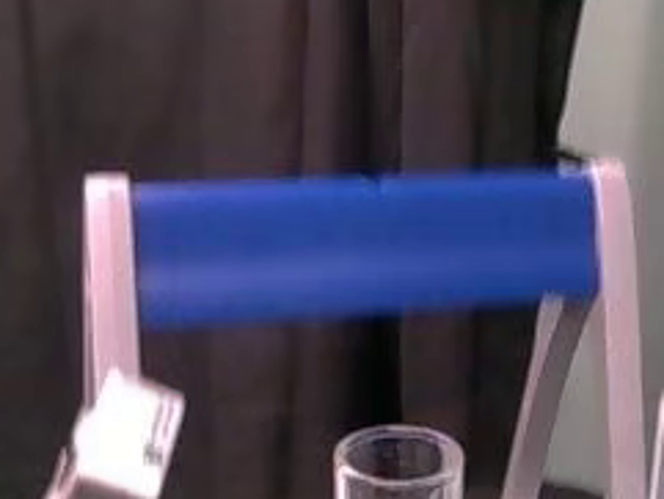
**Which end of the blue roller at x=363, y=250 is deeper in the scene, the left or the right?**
The right end

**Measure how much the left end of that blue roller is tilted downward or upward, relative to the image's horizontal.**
3 degrees downward

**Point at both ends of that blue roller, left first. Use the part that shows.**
x=135, y=262 and x=594, y=237

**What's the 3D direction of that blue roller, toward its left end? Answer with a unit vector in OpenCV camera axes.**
x=-0.95, y=0.05, z=-0.30

